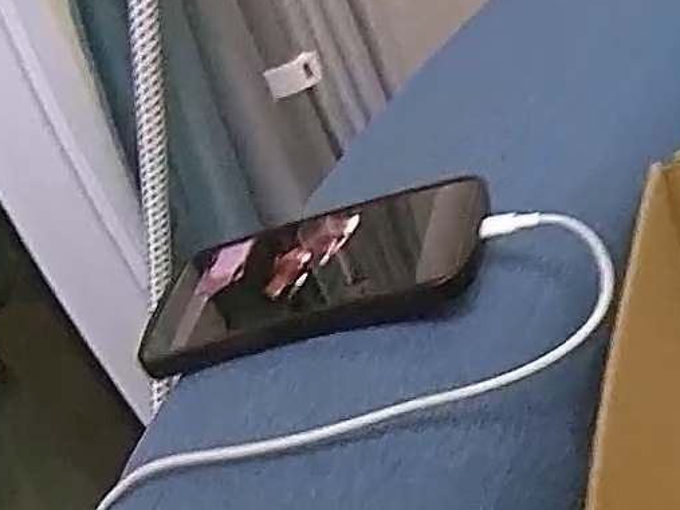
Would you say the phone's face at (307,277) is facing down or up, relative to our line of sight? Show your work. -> Normal (right, down, forward): [-0.39, -0.77, -0.51]
Result: up
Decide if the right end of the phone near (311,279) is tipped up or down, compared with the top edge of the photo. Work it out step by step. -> Ends: right (495,230); left (132,336)
Result: up
